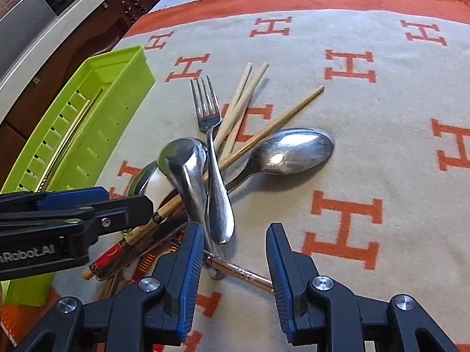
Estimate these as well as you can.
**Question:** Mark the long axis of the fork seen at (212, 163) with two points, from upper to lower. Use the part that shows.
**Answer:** (202, 76) and (224, 249)

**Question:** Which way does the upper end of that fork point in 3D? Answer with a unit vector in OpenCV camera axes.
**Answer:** (-0.14, -0.74, 0.66)

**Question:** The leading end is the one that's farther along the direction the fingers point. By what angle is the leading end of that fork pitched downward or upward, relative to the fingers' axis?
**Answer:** 31 degrees up

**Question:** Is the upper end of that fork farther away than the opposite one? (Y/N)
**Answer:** Y

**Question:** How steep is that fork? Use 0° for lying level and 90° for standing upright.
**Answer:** 8 degrees

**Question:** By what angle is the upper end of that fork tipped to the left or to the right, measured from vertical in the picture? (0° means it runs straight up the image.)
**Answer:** 7 degrees left

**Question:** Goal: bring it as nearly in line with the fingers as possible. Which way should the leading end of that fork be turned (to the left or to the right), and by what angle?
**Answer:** turn it 9 degrees right

